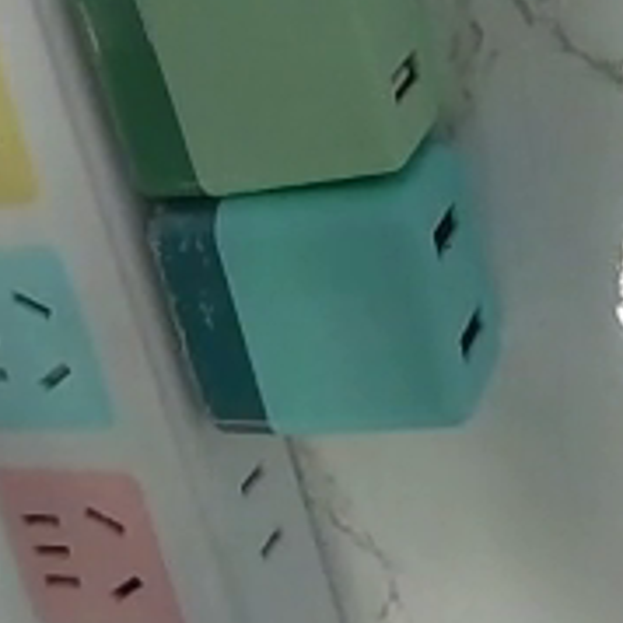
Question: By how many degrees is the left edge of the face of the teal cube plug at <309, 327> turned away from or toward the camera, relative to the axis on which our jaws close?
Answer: 20° away from the camera

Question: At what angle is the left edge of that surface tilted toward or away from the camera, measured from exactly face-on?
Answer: 24° away from the camera

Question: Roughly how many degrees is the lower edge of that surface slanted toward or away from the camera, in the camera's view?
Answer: 32° away from the camera

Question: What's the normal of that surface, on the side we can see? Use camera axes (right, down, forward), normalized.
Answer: [-0.35, 0.48, -0.80]

